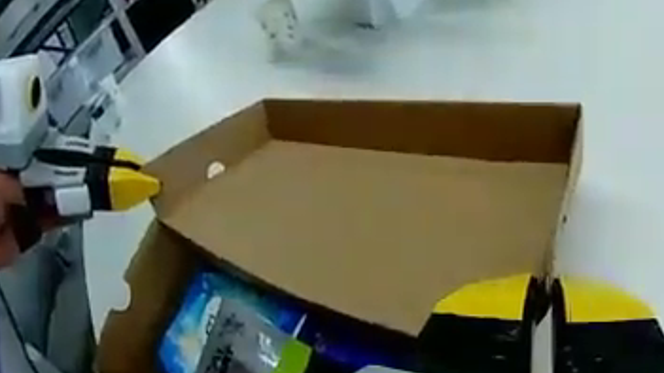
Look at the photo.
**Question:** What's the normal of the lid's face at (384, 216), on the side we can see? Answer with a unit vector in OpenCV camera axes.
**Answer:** (-0.31, -0.82, -0.48)

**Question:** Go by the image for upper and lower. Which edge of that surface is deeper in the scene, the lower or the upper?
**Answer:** Upper

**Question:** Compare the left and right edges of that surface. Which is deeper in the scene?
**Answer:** Left

